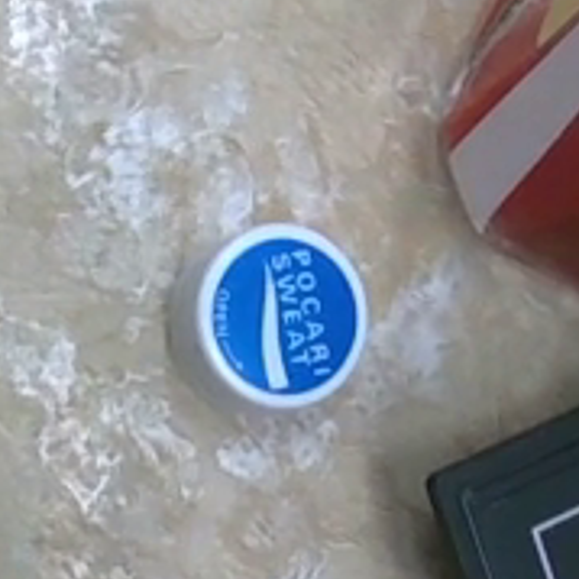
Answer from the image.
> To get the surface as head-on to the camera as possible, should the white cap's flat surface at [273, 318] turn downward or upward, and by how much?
turn it 6 degrees down
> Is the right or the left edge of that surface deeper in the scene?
right
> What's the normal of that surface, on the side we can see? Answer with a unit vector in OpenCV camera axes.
[0.30, -0.13, -0.95]
